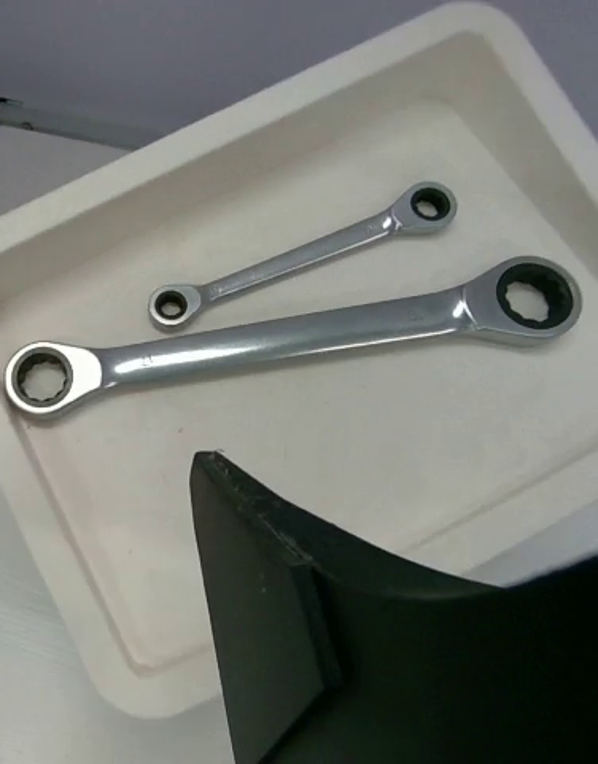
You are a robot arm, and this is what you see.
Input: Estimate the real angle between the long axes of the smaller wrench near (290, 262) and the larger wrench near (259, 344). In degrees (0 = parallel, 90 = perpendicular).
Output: 13 degrees
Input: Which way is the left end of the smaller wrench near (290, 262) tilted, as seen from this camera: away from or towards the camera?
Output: towards the camera
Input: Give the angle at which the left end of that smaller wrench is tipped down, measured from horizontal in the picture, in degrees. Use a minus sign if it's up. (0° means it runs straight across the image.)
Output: 21
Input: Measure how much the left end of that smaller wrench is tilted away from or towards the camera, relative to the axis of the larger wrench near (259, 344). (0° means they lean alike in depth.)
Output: towards the camera by 6 degrees
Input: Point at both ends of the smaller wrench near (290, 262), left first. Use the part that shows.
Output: (149, 316) and (455, 198)
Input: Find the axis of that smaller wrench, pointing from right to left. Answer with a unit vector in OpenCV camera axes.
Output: x=-0.87, y=0.36, z=-0.33
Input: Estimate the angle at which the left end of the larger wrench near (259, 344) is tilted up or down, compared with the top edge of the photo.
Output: down by 9 degrees
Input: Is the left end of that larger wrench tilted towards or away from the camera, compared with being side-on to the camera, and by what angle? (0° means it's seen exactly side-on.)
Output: towards the camera by 15 degrees
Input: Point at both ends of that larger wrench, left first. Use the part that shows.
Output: (4, 386) and (579, 291)
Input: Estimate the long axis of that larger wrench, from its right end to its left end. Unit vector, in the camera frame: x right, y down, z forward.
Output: x=-0.95, y=0.16, z=-0.26
